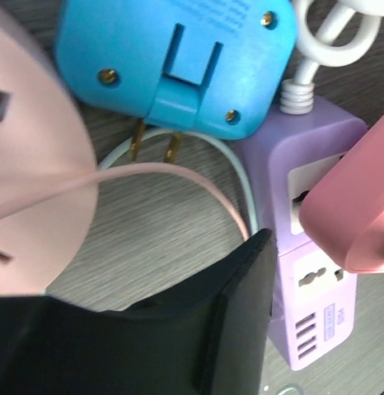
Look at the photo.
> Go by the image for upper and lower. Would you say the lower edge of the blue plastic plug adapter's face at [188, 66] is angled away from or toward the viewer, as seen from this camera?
Away
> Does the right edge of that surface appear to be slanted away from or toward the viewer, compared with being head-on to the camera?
Away
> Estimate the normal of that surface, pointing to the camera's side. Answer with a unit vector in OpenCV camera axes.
[0.29, 0.49, -0.82]
